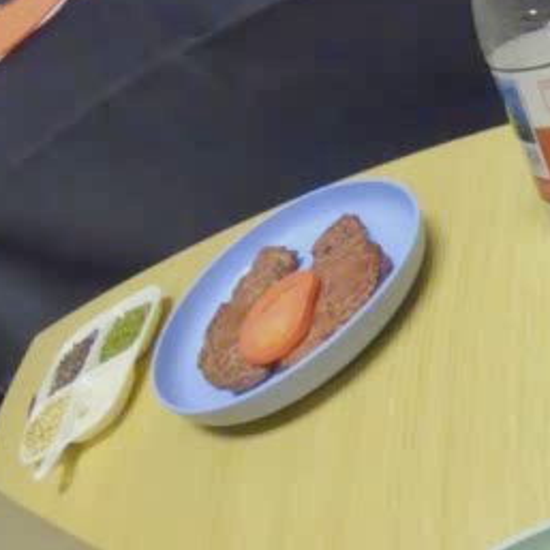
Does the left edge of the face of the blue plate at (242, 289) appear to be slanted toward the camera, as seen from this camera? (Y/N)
N
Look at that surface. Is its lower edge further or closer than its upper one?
closer
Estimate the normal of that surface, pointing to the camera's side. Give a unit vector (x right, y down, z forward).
[-0.56, -0.69, -0.47]
